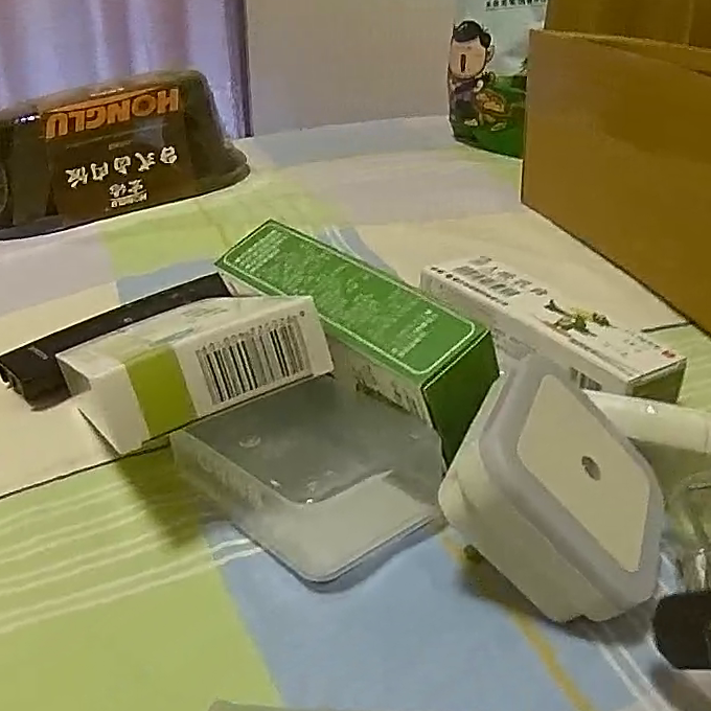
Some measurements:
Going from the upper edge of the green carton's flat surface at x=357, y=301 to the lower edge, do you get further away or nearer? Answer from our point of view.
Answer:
Nearer.
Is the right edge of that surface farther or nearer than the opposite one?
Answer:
Nearer.
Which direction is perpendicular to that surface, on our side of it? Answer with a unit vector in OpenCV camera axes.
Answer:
x=-0.27, y=-0.67, z=-0.69
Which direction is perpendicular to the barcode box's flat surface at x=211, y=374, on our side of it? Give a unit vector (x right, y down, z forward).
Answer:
x=0.43, y=0.03, z=-0.90
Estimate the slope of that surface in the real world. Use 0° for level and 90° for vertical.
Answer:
66 degrees.
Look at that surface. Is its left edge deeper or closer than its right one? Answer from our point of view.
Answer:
Closer.
